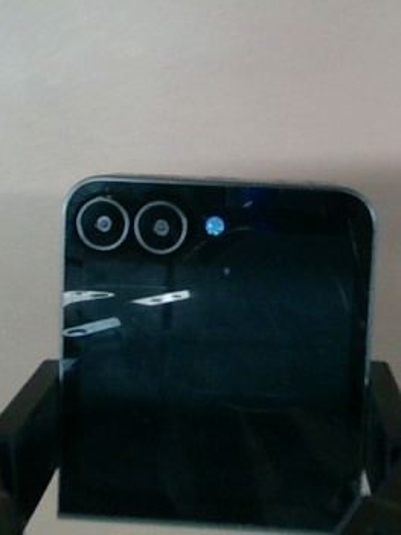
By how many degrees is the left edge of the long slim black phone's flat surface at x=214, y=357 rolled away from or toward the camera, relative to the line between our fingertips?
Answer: 1 degree away.
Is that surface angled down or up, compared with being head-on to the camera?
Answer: Down.
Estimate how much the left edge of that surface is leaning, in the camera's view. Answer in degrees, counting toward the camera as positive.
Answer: -5
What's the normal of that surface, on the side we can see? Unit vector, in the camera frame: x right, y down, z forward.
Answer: x=-0.11, y=0.19, z=-0.98
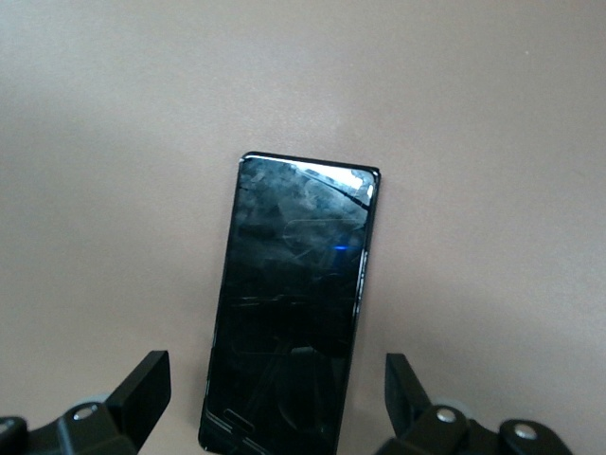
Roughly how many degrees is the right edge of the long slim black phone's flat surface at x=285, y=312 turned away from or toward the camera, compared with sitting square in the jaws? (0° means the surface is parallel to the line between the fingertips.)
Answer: 7 degrees toward.
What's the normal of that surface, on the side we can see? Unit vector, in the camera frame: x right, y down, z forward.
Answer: x=-0.13, y=0.00, z=-0.99
